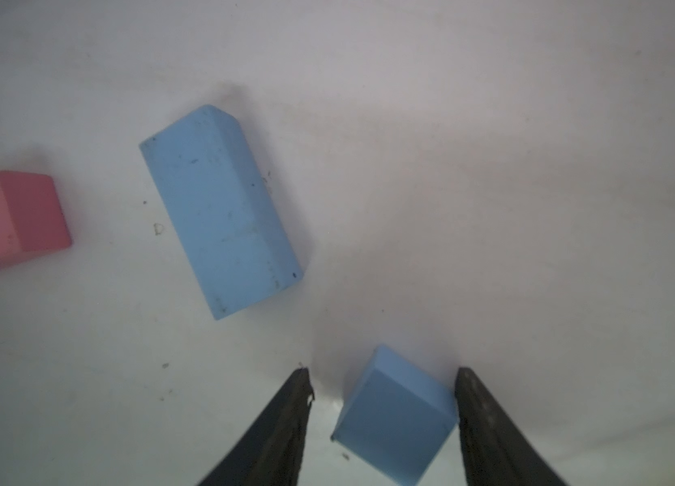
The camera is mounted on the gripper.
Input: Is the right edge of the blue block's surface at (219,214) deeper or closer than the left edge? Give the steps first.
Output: Normal (right, down, forward): x=-0.25, y=0.14, z=-0.96
Result: closer
